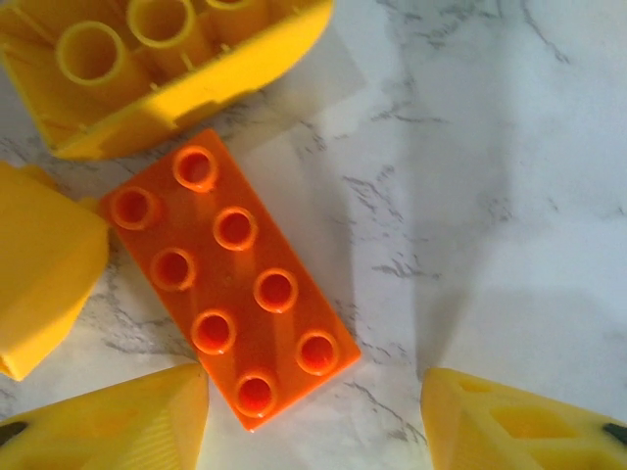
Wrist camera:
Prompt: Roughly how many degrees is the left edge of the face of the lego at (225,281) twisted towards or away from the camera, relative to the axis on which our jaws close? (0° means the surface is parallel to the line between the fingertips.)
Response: towards by 3 degrees

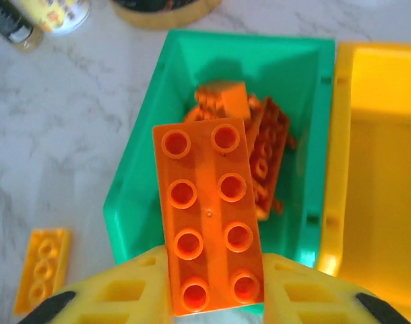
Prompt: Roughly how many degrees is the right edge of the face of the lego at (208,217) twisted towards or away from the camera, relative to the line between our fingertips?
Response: away by 1 degree

